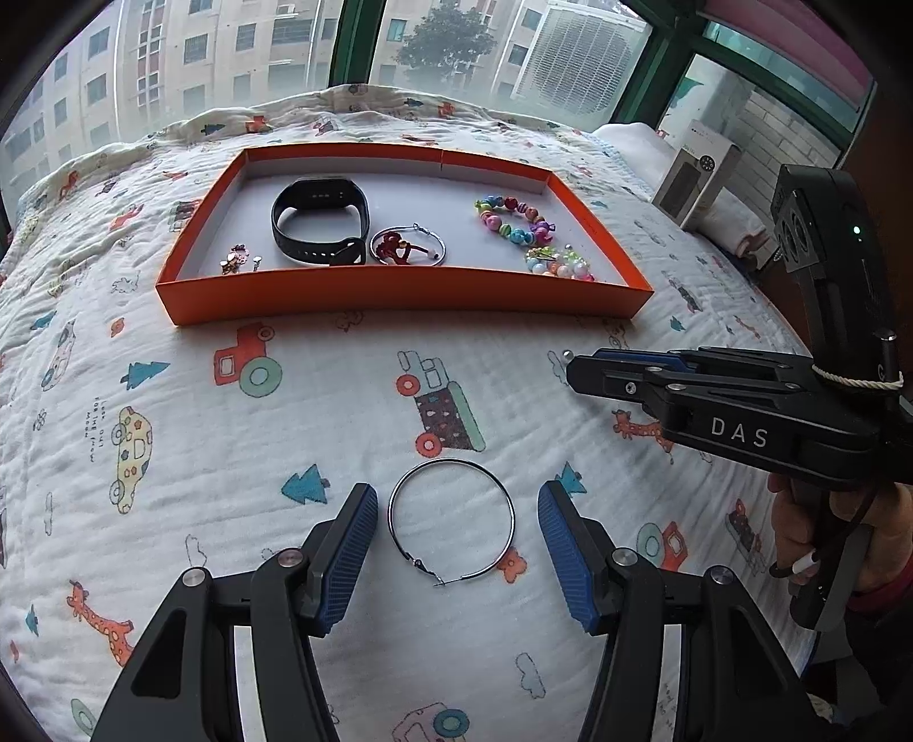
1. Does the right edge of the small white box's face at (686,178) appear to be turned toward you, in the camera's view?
Yes.
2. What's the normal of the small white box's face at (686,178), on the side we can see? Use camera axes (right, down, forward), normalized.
[-0.83, 0.35, -0.43]
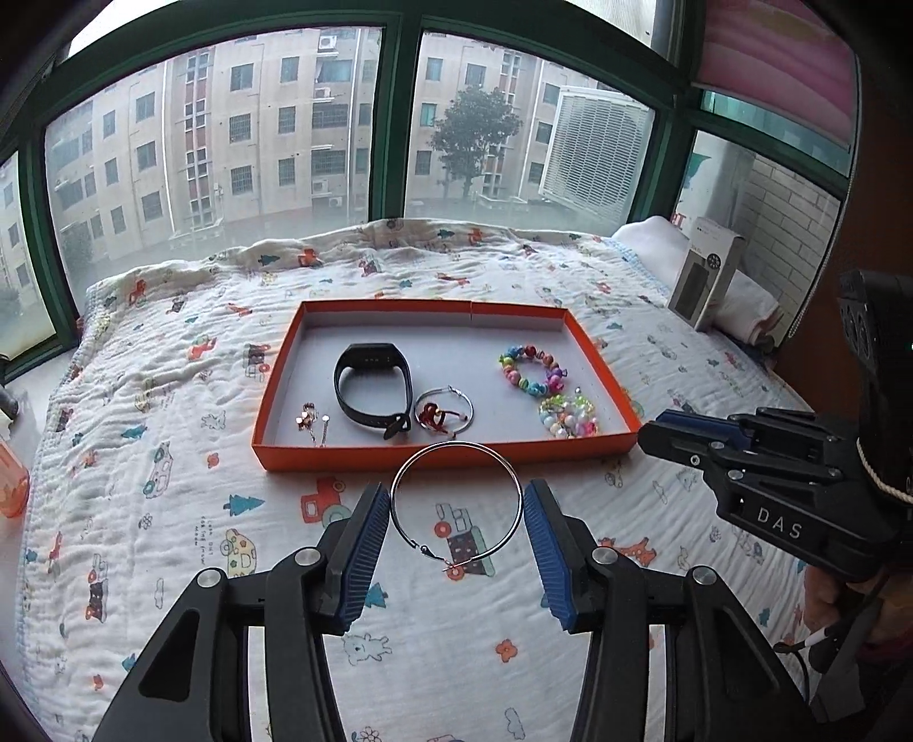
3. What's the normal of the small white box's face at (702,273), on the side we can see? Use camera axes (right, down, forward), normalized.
[-0.89, 0.26, -0.38]
